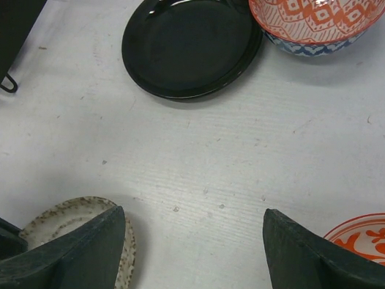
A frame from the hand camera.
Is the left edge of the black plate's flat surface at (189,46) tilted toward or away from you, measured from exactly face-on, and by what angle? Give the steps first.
Normal (right, down, forward): x=-0.24, y=-0.36, z=-0.90
Result: 18 degrees away
